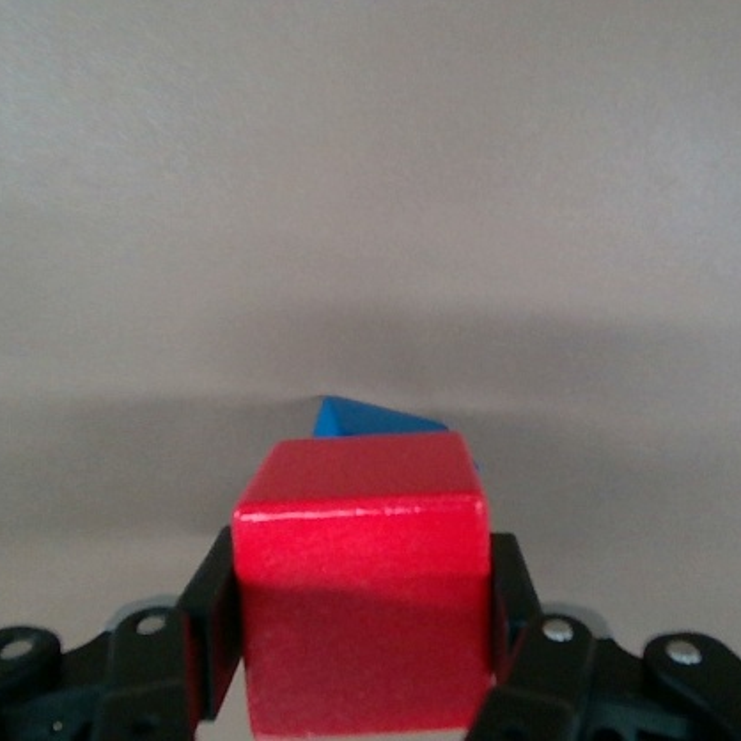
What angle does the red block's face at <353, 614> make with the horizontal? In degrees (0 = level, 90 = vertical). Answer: 10 deg.
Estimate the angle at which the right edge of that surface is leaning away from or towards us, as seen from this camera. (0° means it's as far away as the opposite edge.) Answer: Towards by 4 deg.
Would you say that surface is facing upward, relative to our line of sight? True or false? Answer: False.
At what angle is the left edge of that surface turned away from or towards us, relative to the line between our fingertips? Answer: Towards by 1 deg.
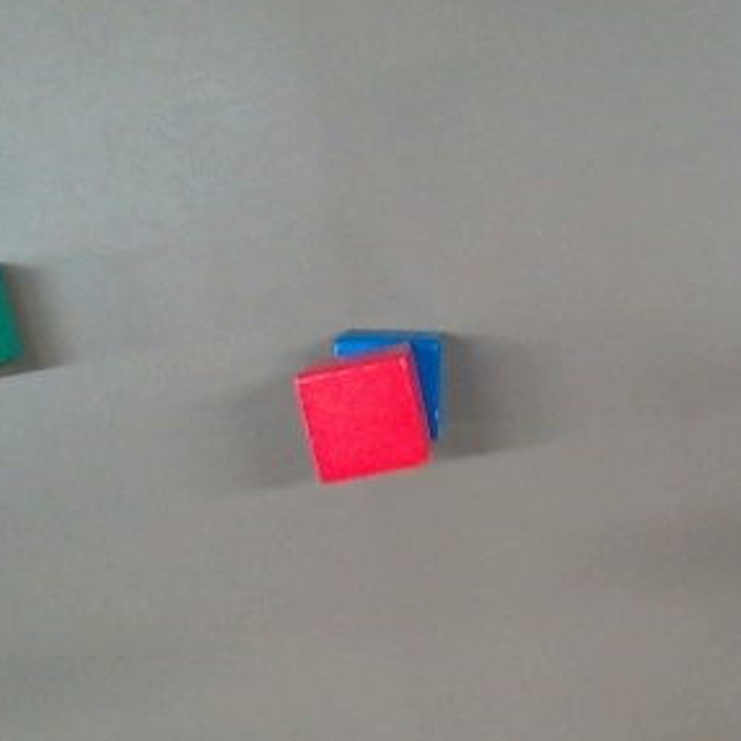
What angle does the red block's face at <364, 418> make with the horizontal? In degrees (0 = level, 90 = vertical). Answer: 2 deg.
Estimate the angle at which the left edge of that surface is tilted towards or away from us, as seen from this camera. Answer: Away by 8 deg.
